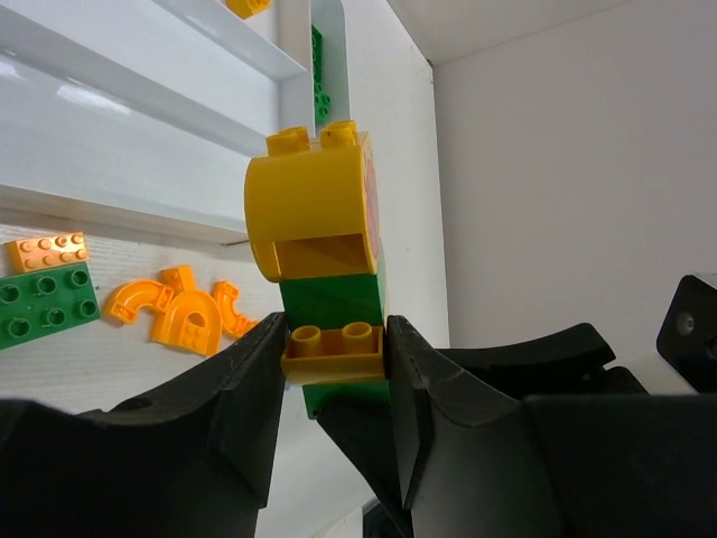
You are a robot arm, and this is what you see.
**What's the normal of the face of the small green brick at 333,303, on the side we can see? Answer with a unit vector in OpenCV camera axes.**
(0.02, 0.44, -0.90)

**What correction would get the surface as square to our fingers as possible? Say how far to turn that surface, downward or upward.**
turn it 24° down

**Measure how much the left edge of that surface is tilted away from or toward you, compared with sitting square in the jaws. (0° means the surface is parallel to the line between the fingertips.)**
2° toward

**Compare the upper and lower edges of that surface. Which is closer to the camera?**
upper

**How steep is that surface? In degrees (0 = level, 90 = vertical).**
66°

